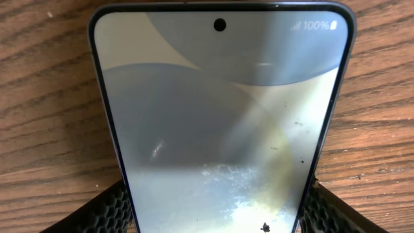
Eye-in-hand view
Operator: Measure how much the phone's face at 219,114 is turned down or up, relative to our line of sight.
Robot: 27 degrees down
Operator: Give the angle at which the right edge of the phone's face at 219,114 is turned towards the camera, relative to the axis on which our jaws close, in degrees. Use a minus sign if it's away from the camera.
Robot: 1
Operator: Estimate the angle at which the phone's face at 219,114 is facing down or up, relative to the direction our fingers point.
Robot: 1 degree down
